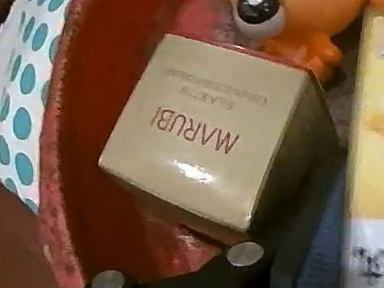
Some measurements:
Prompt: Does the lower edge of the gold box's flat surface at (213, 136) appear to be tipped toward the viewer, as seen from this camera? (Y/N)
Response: Y

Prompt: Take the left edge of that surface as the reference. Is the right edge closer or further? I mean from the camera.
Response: closer

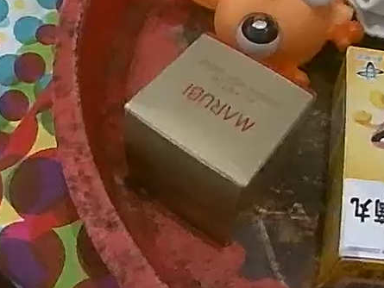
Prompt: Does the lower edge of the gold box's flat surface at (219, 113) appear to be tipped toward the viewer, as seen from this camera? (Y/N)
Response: Y

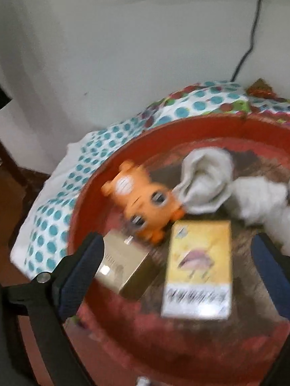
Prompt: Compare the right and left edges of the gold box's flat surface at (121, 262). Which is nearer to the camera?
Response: right

